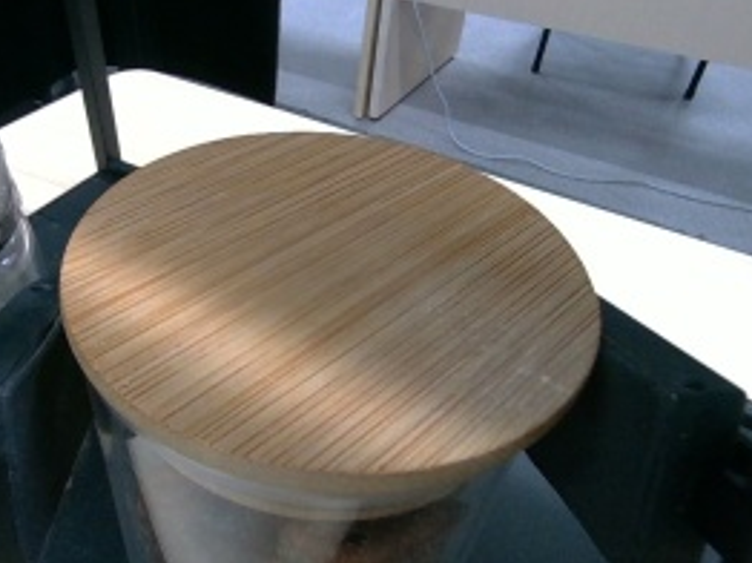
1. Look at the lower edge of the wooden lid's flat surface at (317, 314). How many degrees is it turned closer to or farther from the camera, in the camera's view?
42 degrees closer
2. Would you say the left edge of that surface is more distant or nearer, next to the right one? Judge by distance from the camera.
Nearer
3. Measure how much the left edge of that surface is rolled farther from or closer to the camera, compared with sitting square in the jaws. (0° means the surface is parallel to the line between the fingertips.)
5 degrees closer
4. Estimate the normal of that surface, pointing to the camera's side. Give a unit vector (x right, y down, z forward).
(0.24, -0.70, -0.67)
